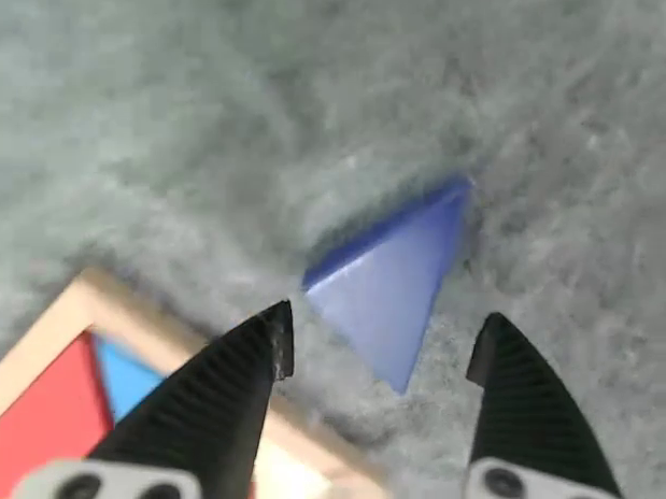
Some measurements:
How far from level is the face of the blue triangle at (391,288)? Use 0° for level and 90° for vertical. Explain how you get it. Normal (right, down, forward): x=0.02, y=0.52, z=-0.85
Up: x=0.01, y=0.54, z=-0.84
Result: 2 degrees
